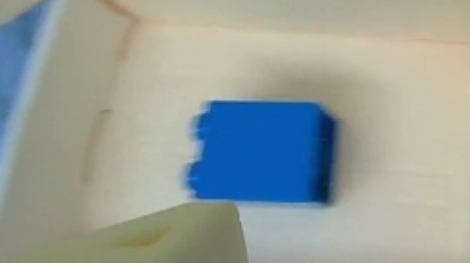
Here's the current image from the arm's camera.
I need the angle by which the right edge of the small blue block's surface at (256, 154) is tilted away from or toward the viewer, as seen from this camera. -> Toward the viewer by 19°
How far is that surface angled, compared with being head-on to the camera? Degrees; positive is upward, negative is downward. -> 6
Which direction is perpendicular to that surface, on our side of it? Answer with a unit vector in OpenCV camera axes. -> x=-0.35, y=-0.13, z=-0.93
